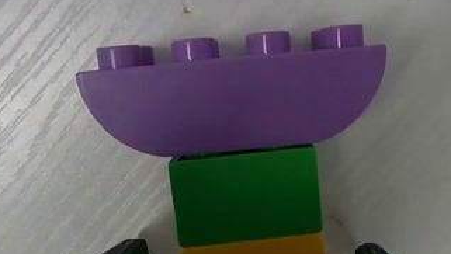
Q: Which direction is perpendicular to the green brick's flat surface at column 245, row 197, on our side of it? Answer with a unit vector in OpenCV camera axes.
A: [-0.04, 0.17, -0.98]
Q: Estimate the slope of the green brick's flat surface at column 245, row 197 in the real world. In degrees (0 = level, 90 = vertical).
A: 3 degrees.
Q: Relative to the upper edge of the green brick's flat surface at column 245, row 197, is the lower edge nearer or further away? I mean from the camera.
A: Further away.
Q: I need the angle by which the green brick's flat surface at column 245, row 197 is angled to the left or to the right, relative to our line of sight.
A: 0 degrees.
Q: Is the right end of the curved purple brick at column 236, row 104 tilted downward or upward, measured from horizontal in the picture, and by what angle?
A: Upward by 6 degrees.
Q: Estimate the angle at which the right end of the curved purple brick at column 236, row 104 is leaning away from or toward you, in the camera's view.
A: 0 degrees.
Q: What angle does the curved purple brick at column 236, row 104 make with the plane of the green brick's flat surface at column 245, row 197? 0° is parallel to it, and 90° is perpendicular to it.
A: 2 degrees.
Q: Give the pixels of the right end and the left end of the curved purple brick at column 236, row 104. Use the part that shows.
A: column 387, row 89 and column 83, row 120
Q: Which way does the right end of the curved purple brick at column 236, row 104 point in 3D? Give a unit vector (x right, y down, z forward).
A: [0.99, -0.10, -0.03]
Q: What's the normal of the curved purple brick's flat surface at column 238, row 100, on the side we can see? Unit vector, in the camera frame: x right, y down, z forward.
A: [0.00, 0.24, -0.97]
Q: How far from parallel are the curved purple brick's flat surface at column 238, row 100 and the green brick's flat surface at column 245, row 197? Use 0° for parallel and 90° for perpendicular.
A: 5 degrees.
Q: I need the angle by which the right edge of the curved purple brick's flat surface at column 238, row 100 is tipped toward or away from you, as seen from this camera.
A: Away from me by 1 degree.
